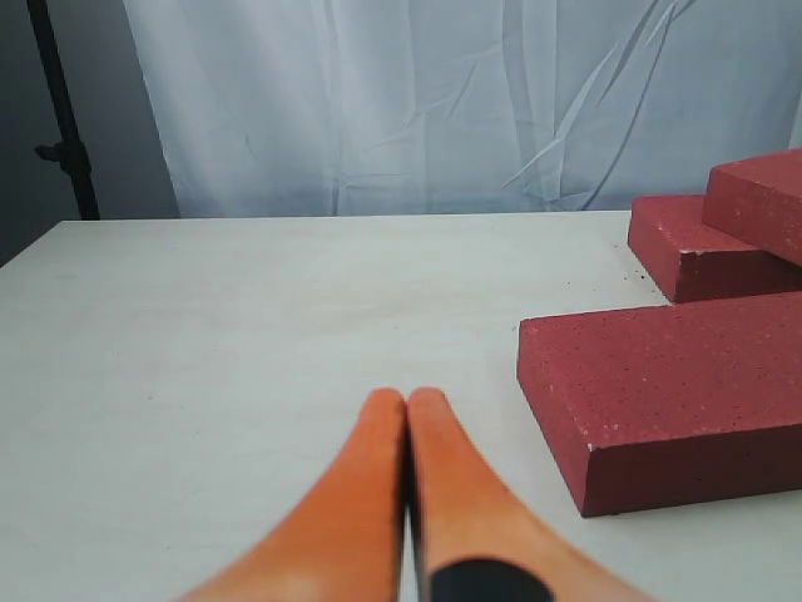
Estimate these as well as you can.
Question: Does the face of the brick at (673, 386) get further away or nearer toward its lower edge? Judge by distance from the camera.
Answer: nearer

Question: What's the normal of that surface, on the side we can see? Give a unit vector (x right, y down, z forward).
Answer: x=-0.04, y=-0.86, z=-0.51

